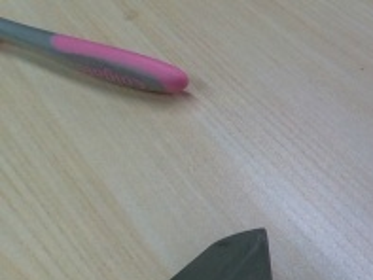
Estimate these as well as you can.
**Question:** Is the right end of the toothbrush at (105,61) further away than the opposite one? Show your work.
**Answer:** Ends: right (186,86); left (0,29)
Axis, left to right (right, down, forward): x=0.73, y=0.23, z=-0.64
Result: No

